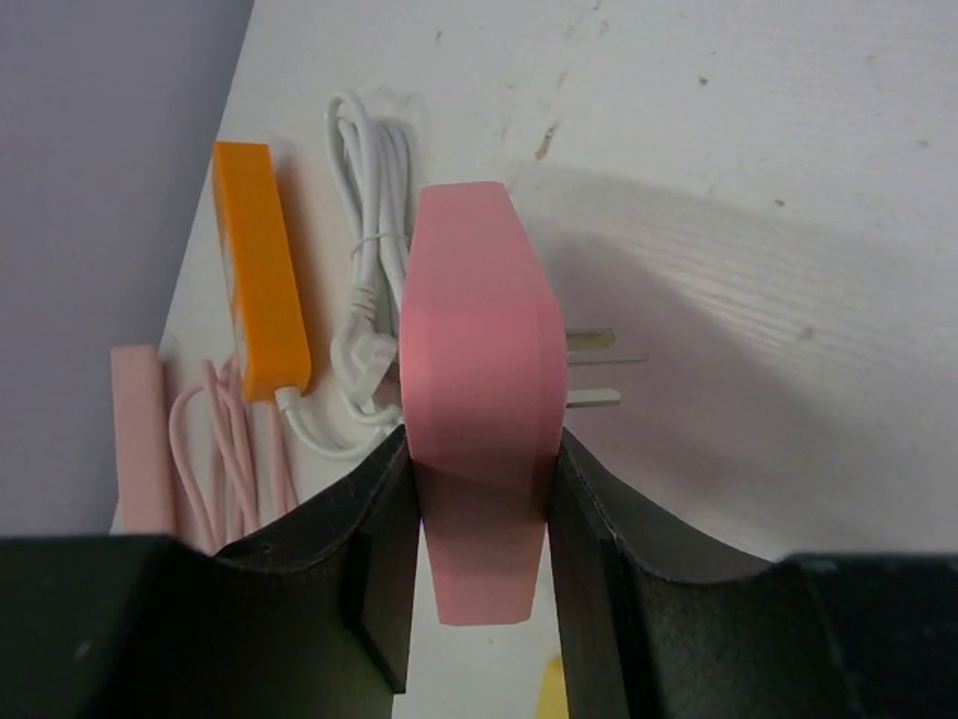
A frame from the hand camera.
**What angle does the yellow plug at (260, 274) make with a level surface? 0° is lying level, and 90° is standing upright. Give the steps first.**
Ends: lower (280, 397); upper (238, 142)
Axis, upper to lower (right, down, forward): [0.26, 0.91, -0.31]
Up: [-0.63, -0.09, -0.77]
Result: 0 degrees.

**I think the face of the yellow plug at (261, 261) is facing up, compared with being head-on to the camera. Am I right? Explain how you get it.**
Normal (right, down, forward): [0.38, -0.40, -0.83]
Result: Yes.

